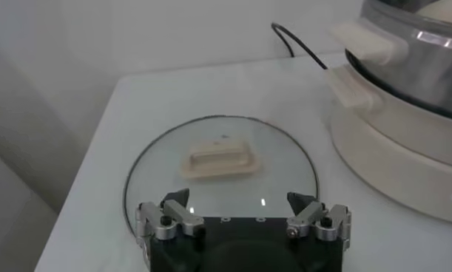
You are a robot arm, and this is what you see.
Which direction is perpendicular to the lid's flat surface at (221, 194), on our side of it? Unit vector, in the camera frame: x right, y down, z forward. x=-0.05, y=-0.71, z=-0.70
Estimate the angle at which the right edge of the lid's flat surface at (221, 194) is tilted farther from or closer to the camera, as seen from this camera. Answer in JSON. {"direction": "closer", "degrees": 4}
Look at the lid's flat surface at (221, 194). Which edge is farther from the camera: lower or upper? upper
